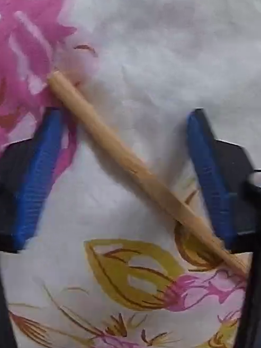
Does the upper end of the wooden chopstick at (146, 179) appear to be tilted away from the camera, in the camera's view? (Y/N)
N
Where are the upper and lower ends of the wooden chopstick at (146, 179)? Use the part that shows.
(50, 74) and (249, 275)
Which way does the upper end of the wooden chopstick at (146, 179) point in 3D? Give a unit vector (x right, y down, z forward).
(-0.66, -0.69, -0.30)
